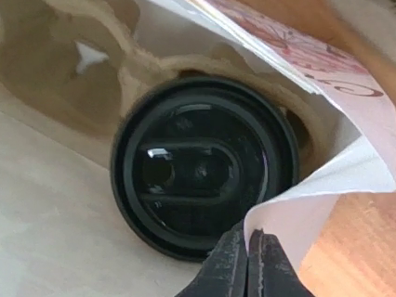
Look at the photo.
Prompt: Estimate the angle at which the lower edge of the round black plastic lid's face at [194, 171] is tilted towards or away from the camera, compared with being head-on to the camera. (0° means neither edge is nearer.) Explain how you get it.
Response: Normal (right, down, forward): x=-0.18, y=0.02, z=-0.98
Result: away by 3 deg

